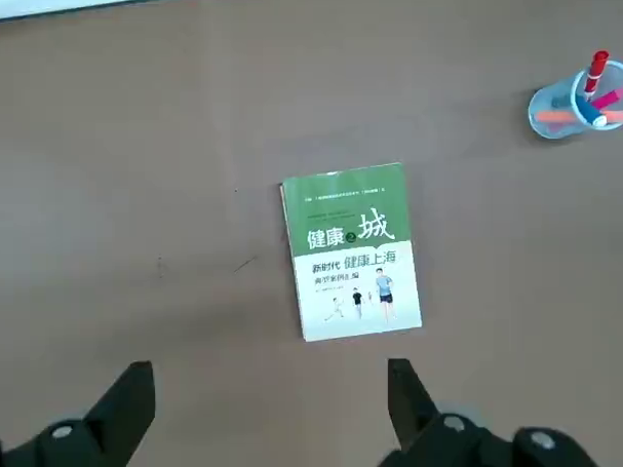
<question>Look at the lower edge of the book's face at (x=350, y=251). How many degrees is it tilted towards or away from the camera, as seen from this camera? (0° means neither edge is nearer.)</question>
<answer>Away by 7 deg</answer>
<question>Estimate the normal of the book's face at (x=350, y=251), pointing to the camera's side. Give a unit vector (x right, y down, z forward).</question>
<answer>[0.05, 0.08, -1.00]</answer>
